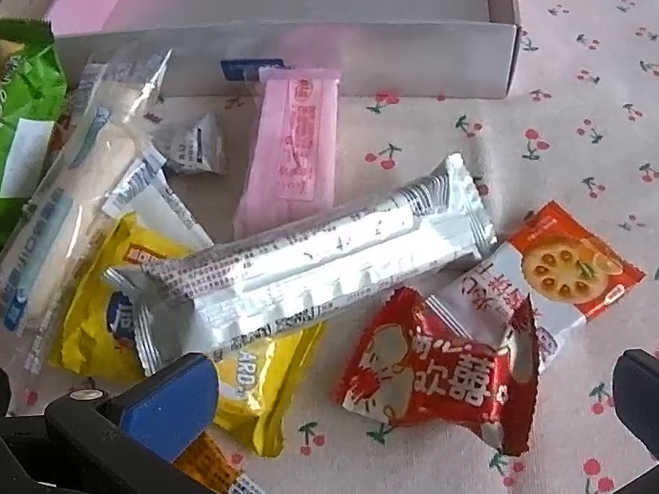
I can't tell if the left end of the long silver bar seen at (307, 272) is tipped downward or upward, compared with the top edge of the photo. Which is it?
down
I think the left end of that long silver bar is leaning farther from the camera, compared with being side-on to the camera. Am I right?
no
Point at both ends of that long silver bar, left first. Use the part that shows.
(126, 332) and (488, 210)
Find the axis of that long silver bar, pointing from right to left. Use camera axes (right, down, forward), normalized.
[-0.88, 0.29, -0.39]
